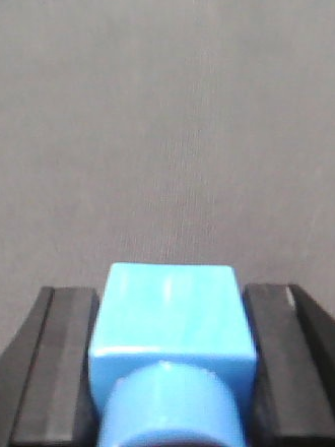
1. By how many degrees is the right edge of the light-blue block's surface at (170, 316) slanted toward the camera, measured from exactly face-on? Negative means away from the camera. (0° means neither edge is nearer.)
-6
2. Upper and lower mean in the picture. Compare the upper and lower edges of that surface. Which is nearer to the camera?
The lower edge.
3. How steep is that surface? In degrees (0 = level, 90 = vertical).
27 degrees.
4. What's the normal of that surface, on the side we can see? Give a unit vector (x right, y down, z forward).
[0.06, -0.87, -0.49]
